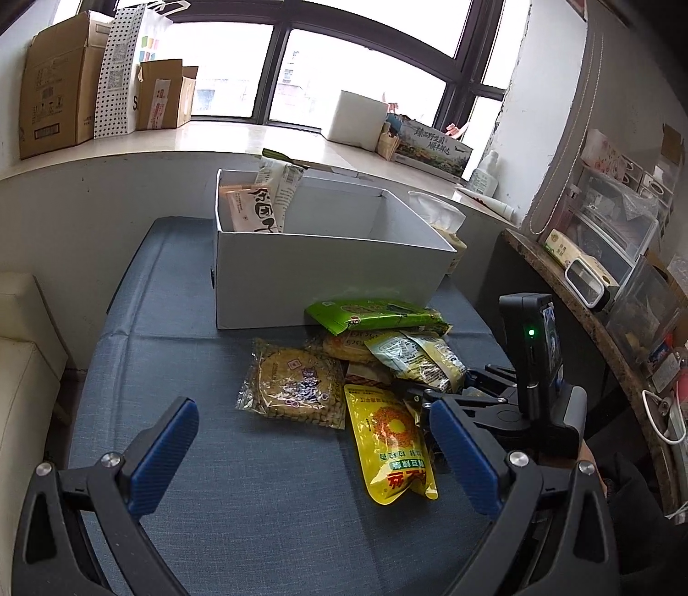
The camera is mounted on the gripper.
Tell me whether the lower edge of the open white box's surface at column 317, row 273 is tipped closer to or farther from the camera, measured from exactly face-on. farther from the camera
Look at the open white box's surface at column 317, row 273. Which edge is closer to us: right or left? the left edge
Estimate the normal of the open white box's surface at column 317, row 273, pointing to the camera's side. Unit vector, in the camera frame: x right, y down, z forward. x=0.35, y=0.66, z=-0.67
